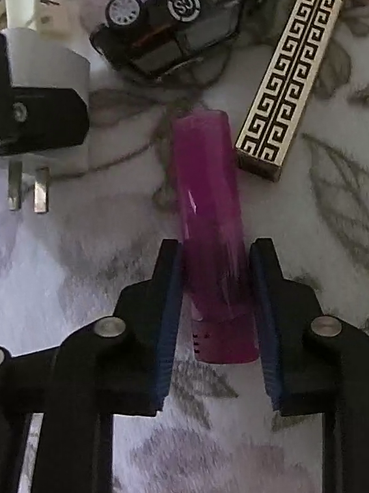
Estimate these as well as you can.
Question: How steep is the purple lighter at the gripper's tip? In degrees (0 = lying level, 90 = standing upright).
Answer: 2 degrees

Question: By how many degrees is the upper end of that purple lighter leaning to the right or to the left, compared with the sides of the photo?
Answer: left by 8 degrees

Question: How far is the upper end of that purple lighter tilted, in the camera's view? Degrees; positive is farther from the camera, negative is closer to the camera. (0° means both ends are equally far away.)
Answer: 2

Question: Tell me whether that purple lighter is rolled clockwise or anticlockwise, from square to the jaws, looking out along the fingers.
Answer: anticlockwise

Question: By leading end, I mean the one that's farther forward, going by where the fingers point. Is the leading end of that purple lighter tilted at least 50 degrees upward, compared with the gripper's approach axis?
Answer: yes

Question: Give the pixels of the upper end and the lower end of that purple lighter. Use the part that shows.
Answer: (196, 110) and (231, 365)

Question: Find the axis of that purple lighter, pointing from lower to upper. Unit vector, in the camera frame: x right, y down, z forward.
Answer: (-0.12, -0.99, 0.03)

